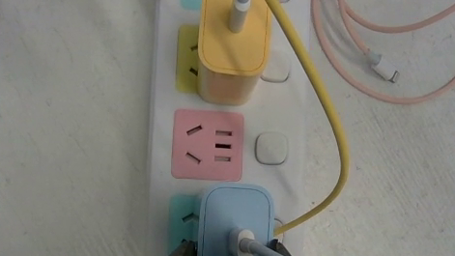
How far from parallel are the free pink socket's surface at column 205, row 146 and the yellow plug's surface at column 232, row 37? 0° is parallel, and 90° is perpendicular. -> 2 degrees
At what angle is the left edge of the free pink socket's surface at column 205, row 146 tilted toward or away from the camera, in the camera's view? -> toward the camera by 3 degrees
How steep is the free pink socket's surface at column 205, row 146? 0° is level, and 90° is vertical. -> 1 degree
